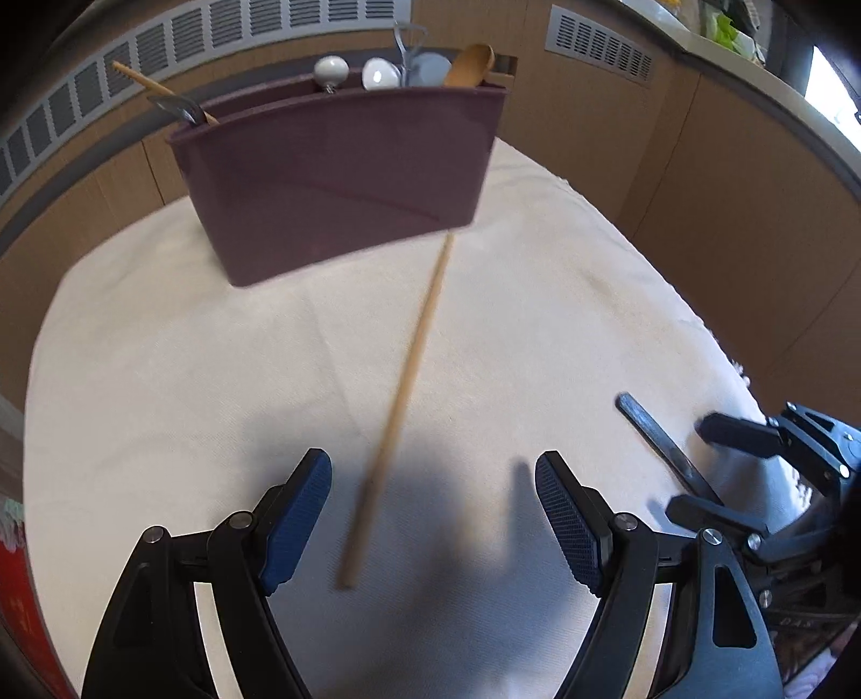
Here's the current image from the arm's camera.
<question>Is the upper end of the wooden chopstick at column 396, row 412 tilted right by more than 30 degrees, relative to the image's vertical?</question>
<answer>no</answer>
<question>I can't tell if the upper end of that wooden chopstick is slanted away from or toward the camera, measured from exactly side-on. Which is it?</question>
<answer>away from the camera</answer>
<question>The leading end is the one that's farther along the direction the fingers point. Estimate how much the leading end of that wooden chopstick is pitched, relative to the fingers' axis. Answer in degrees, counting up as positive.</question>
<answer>42</answer>
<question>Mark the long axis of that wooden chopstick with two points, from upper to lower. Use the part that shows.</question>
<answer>column 453, row 233 and column 345, row 590</answer>
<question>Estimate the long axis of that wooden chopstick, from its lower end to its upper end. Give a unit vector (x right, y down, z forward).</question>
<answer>x=0.23, y=-0.80, z=0.56</answer>
